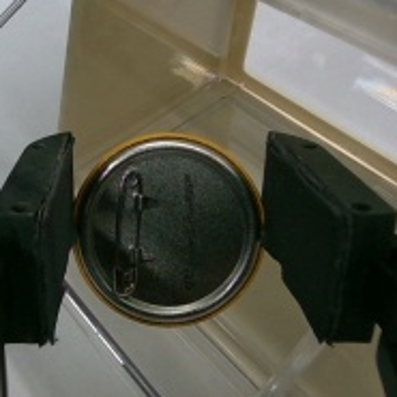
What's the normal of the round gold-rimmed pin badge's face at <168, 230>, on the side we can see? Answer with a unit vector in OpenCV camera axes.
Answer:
(0.08, 0.09, -0.99)
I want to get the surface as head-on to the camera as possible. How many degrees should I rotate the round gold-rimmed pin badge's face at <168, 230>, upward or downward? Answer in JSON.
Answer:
{"turn": "up", "degrees": 9}
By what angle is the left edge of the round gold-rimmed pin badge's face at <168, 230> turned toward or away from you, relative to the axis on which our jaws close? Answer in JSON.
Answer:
{"direction": "away", "degrees": 4}
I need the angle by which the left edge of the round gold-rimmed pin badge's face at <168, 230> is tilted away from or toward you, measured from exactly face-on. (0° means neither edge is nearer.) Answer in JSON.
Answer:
{"direction": "toward", "degrees": 1}
